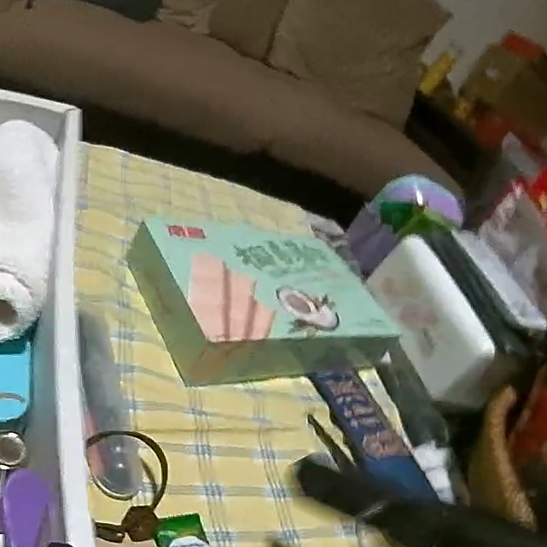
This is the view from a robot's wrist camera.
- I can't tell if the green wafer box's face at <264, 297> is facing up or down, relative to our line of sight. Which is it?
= Up
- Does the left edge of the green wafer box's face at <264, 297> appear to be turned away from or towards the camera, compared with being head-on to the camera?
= Towards the camera
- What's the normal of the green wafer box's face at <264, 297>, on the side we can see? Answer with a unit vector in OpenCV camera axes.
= (0.45, -0.75, -0.48)
